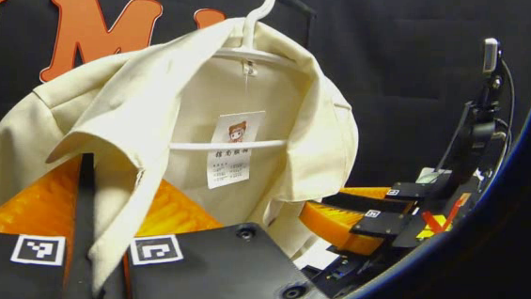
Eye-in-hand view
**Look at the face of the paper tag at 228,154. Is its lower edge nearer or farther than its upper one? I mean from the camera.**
Farther

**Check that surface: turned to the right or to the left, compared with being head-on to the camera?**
Right

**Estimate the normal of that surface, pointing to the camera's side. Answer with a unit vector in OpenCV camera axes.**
(0.65, 0.30, -0.70)

